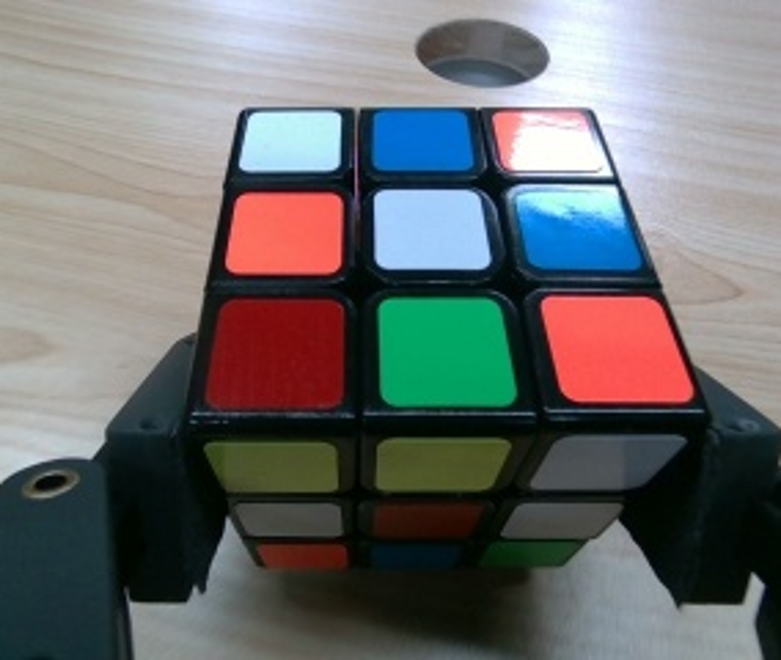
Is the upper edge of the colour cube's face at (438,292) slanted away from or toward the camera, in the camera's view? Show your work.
Normal (right, down, forward): (0.05, -0.55, -0.83)
Result: away
